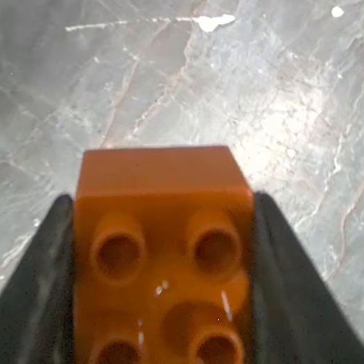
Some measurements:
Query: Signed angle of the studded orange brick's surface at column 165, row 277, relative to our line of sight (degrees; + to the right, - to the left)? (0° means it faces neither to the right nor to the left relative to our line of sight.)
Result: 4
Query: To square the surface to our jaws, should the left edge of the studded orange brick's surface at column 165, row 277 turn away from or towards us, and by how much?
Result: turn it 3° away from us
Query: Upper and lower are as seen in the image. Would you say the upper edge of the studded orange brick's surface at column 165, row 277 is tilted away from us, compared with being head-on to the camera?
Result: no
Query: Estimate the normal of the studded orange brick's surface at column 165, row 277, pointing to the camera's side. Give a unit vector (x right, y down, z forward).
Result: [0.10, 0.28, -0.95]
